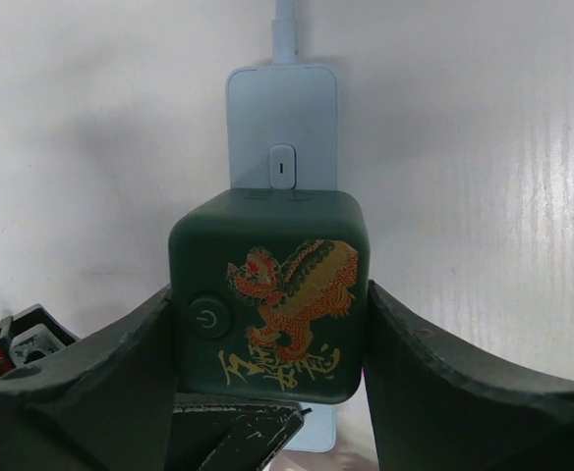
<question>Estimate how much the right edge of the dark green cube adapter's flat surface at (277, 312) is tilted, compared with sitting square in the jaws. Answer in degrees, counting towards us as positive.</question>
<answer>9</answer>
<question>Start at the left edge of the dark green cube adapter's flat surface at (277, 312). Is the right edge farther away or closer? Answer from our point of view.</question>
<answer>closer</answer>
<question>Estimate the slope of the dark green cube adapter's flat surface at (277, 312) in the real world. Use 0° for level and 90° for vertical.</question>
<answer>15 degrees</answer>
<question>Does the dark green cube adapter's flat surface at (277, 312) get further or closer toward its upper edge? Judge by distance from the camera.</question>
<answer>closer</answer>
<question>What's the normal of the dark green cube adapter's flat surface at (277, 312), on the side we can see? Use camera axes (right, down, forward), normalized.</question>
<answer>[-0.13, 0.25, -0.96]</answer>
